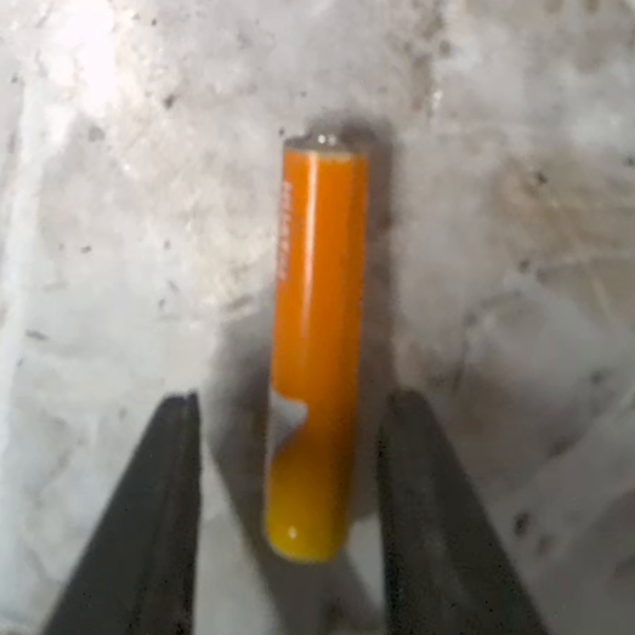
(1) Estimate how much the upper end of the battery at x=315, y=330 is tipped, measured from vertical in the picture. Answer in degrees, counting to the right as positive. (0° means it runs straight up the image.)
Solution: 4
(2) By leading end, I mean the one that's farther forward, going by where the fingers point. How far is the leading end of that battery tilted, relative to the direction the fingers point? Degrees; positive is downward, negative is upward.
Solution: -62
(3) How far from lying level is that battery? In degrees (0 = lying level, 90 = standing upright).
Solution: 0 degrees
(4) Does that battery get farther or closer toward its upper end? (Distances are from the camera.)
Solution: Closer
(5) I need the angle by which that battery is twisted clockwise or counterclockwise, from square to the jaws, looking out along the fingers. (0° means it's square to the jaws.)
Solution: Clockwise by 5 degrees
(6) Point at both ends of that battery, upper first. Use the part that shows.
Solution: x=328, y=134 and x=300, y=561
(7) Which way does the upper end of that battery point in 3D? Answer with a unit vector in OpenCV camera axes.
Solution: x=0.08, y=-0.93, z=-0.35
